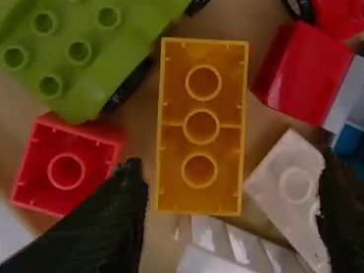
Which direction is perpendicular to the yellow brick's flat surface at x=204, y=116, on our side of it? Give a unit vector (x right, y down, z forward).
x=-0.12, y=0.21, z=-0.97

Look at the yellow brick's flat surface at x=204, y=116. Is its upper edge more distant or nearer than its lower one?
nearer

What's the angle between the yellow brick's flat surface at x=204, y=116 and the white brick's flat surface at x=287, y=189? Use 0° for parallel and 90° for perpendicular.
29 degrees

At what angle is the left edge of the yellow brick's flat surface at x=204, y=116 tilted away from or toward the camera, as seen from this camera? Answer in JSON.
{"direction": "away", "degrees": 4}

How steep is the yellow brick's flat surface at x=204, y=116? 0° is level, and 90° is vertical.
4 degrees

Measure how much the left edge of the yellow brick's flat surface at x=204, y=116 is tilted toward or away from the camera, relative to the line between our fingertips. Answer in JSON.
{"direction": "none", "degrees": 0}

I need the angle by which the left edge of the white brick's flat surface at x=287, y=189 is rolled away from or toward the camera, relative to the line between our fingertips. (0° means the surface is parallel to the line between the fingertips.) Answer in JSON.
{"direction": "away", "degrees": 21}

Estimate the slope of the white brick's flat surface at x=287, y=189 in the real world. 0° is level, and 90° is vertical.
33 degrees

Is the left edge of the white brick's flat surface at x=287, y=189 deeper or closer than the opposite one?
deeper

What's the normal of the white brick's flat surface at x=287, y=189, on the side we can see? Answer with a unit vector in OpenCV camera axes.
x=-0.48, y=-0.13, z=-0.87

